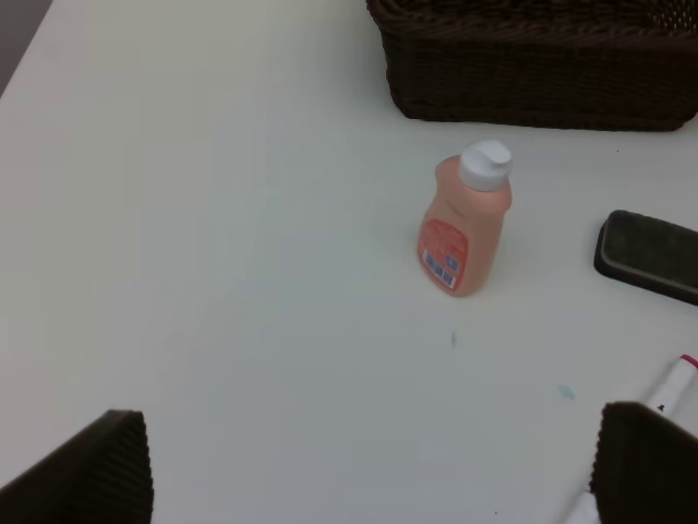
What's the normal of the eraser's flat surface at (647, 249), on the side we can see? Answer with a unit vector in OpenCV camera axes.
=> (0.00, -0.53, -0.85)
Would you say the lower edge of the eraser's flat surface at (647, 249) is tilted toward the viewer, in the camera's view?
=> Yes.
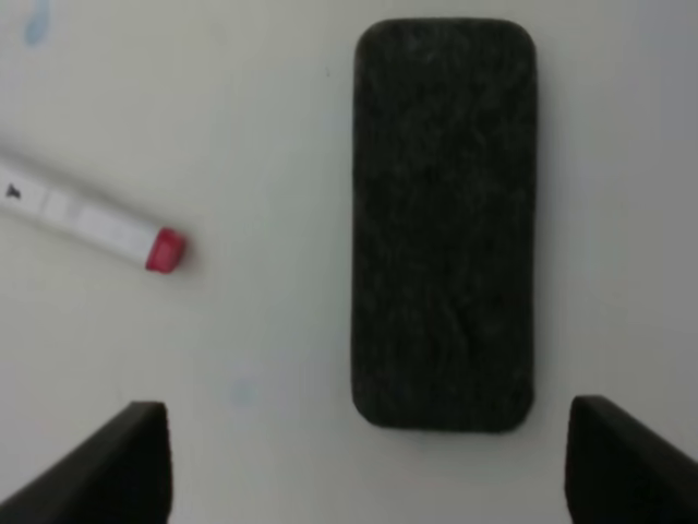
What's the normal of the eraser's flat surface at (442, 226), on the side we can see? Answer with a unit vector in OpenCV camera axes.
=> (-0.02, 0.05, -1.00)
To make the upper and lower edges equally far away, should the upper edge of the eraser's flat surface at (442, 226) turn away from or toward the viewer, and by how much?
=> 0 deg.
